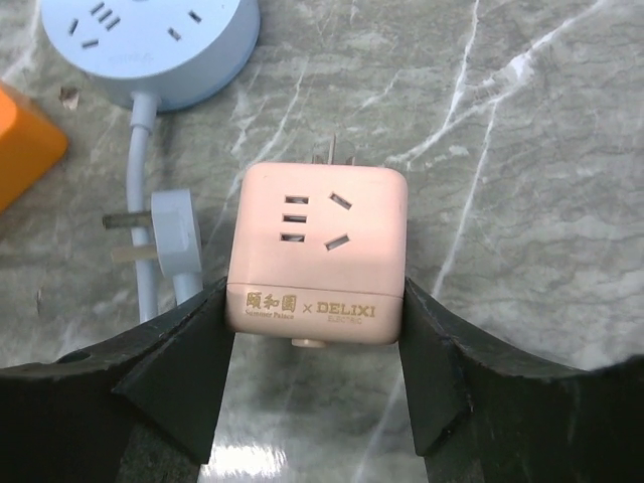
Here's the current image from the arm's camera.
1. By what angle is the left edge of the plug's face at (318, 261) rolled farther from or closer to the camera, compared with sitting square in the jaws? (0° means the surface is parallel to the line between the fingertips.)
2 degrees farther from the camera
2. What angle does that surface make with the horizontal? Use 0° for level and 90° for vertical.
2 degrees
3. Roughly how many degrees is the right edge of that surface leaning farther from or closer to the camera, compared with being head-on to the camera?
4 degrees closer to the camera
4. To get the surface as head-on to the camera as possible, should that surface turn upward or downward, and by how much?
turn it 10 degrees downward
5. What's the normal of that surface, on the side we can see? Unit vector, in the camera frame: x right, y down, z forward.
(-0.06, -0.23, -0.97)
